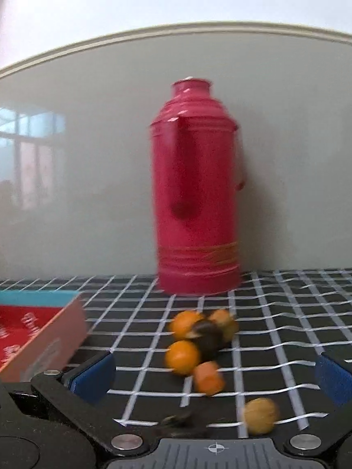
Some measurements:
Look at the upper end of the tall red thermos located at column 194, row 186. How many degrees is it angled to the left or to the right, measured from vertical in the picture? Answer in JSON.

{"direction": "left", "degrees": 2}

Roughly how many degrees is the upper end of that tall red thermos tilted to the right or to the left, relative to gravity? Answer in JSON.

{"direction": "none", "degrees": 0}

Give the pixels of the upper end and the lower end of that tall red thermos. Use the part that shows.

column 191, row 77 and column 198, row 295

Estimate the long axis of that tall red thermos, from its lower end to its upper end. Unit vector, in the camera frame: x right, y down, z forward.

(-0.06, -0.98, -0.17)

